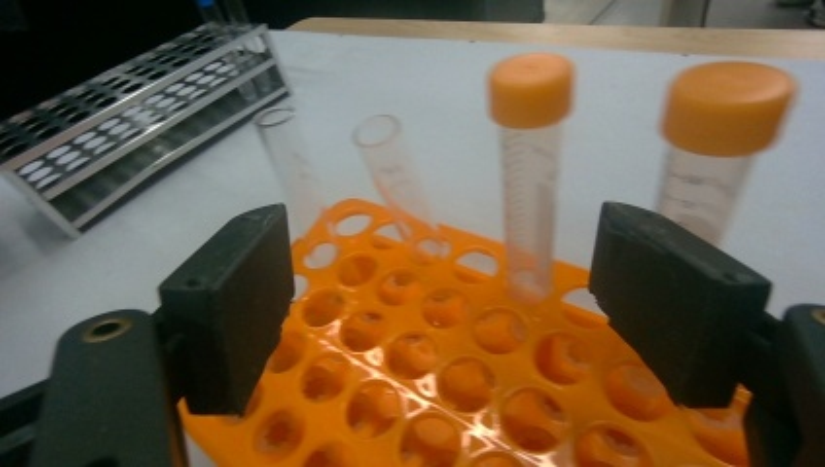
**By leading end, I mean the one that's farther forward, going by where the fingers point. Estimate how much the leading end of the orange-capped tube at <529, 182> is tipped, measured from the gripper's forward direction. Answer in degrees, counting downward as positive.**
62

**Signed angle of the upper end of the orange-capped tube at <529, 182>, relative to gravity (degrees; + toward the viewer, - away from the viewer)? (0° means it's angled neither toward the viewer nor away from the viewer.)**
1

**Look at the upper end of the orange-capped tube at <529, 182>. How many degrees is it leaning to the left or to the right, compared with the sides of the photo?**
0 degrees

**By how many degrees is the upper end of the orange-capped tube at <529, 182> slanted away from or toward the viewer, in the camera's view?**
44 degrees toward the viewer

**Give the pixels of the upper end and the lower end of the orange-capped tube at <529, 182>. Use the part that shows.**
<530, 54> and <528, 302>

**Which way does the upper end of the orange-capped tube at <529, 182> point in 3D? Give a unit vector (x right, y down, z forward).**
[-0.19, -0.68, -0.71]

